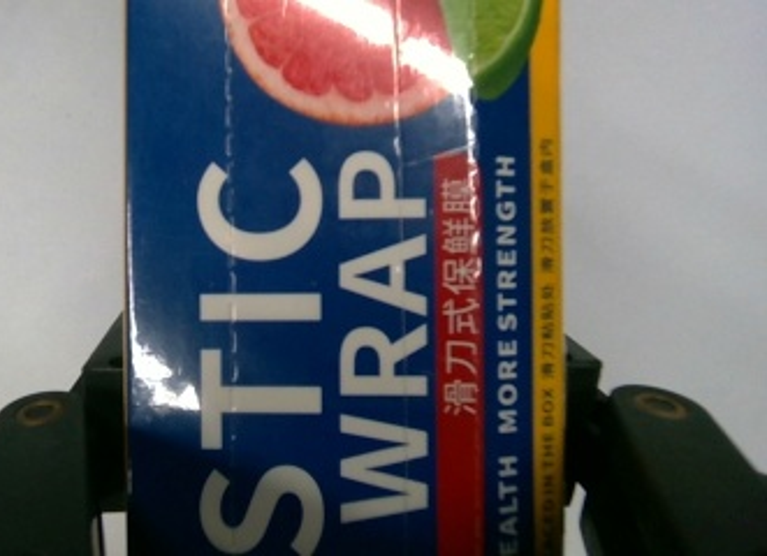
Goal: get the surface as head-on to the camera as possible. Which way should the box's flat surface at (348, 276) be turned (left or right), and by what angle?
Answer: Turn it 6 degrees left
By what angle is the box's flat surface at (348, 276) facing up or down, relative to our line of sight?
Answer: 0 degrees
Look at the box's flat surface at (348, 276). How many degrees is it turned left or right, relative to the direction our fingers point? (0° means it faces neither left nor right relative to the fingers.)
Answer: 3 degrees left
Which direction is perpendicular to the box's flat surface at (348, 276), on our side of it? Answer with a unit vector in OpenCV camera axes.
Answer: (0.17, 0.01, -0.99)
